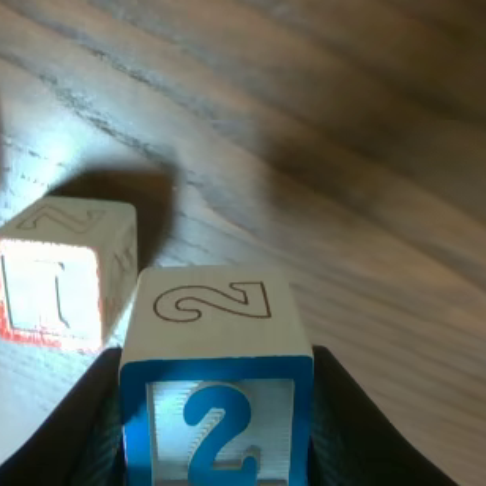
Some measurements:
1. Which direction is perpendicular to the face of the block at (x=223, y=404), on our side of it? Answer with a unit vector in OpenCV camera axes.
x=0.09, y=0.37, z=-0.92
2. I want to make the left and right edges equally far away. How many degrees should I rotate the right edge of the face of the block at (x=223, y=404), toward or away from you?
Turn it 3 degrees toward me
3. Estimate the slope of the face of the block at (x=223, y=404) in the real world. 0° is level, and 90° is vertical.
11 degrees
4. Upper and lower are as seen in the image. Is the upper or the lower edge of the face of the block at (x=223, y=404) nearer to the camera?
Upper
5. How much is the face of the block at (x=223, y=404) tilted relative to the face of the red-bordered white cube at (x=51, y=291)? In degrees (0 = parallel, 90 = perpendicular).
11 degrees
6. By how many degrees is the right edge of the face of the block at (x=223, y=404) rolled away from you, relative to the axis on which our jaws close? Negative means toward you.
2
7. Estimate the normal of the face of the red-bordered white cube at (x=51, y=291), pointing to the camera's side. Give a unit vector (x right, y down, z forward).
x=-0.09, y=0.42, z=-0.90
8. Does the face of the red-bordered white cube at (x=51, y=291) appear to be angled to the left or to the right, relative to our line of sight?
Left
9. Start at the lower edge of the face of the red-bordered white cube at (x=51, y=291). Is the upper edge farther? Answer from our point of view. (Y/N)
N
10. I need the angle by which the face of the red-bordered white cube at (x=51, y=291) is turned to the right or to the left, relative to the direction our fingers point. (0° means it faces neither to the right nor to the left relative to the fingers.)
9 degrees left
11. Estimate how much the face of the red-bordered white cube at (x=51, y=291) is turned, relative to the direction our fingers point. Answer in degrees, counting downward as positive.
-4
